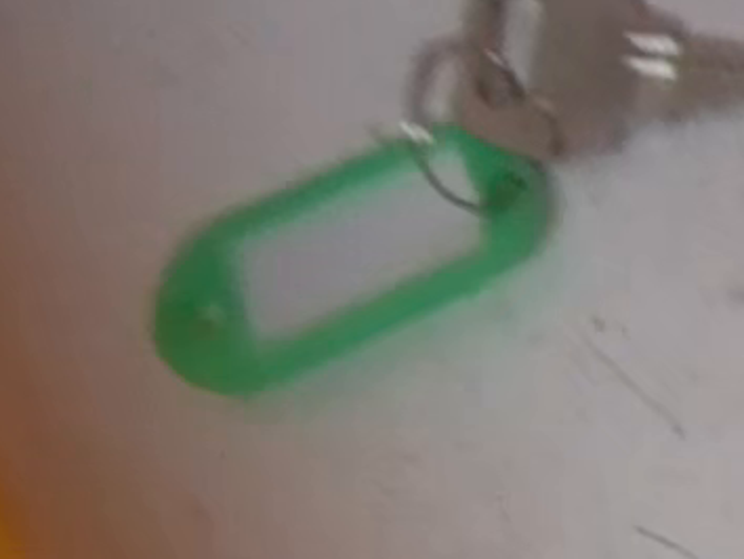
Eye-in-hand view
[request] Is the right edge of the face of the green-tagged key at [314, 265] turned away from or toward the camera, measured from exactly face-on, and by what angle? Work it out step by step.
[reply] Normal (right, down, forward): [-0.57, -0.24, -0.78]
Result: 37 deg toward
